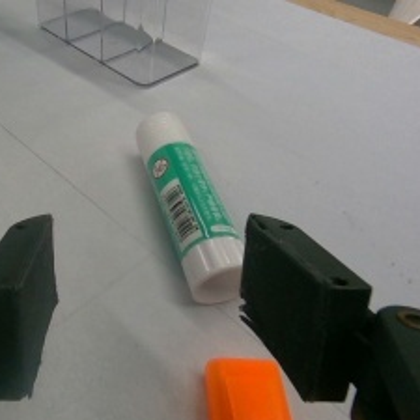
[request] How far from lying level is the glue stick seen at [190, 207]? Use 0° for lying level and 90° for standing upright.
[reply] 1 degree
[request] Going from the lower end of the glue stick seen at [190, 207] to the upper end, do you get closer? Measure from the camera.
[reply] Nope
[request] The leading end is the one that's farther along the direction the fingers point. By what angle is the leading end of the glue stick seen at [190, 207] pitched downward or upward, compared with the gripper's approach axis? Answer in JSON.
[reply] {"direction": "up", "degrees": 33}
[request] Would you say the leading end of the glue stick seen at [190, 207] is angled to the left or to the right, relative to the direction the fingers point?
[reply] Left
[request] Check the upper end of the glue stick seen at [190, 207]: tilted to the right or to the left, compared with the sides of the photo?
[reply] Left
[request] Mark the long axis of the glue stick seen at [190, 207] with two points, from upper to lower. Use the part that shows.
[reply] [152, 115] and [228, 300]
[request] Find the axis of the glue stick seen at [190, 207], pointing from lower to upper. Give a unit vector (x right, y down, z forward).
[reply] [-0.33, -0.74, 0.59]
